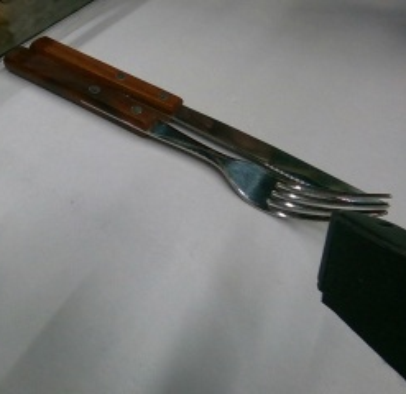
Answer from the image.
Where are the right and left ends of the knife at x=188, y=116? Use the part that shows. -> x=355, y=200 and x=32, y=38
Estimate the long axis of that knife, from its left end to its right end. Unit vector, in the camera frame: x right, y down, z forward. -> [0.86, 0.50, -0.06]
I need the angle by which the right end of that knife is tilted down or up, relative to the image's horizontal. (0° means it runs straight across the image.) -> down by 27°
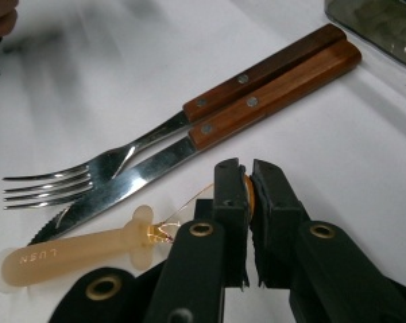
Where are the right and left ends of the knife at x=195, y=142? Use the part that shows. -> x=355, y=45 and x=29, y=242
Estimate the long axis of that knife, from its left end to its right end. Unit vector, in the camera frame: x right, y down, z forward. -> [0.85, -0.52, -0.07]
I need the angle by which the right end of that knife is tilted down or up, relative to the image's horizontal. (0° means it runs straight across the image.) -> up by 31°
